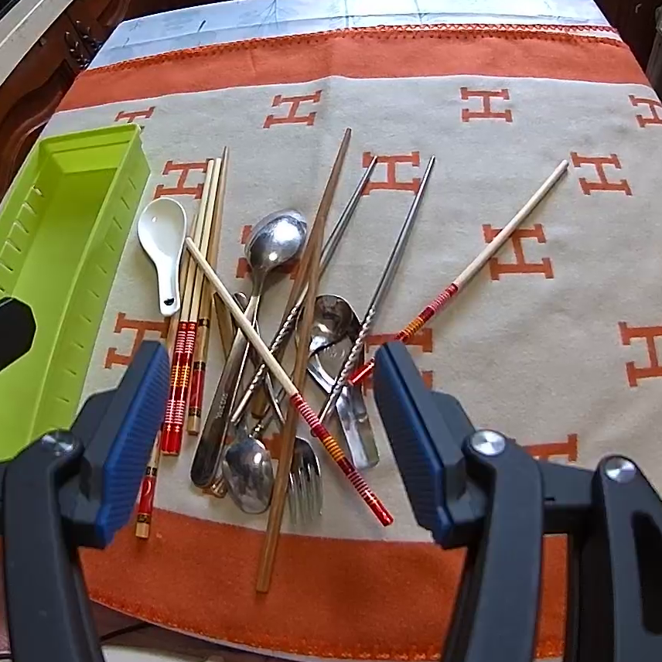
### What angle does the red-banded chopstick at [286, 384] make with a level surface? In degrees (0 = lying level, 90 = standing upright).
3 degrees.

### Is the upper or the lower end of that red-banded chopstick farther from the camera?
Upper.

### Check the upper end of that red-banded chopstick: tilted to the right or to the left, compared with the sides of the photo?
Left.

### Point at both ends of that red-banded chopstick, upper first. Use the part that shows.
[187, 239] and [390, 524]

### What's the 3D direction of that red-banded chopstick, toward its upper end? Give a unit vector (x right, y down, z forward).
[-0.58, -0.70, 0.43]

